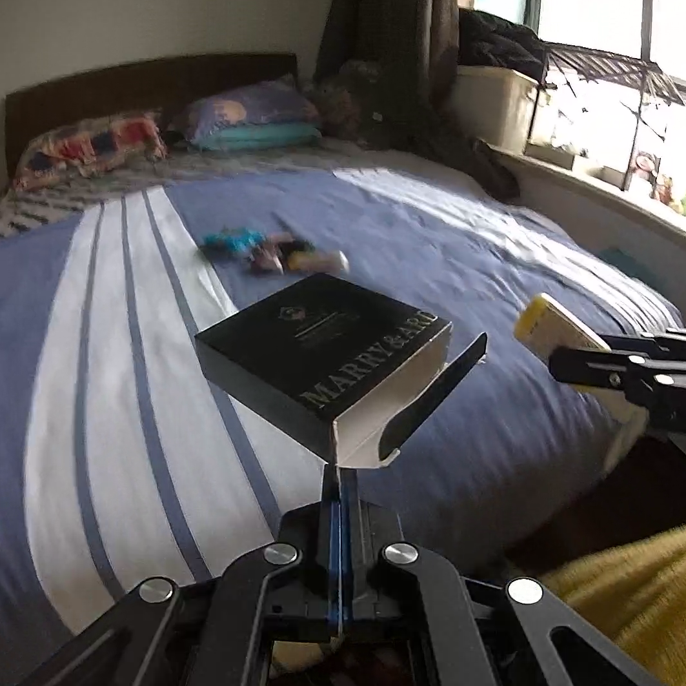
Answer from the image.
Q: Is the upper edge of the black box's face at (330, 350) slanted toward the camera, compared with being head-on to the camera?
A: no
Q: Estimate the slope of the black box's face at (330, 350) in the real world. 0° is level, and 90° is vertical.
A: 7 deg
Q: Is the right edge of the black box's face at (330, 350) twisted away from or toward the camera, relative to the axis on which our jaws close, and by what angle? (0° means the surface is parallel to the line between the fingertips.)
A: toward the camera by 4 deg
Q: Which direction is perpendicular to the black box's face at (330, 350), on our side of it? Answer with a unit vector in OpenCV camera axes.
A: [-0.05, -0.80, -0.59]
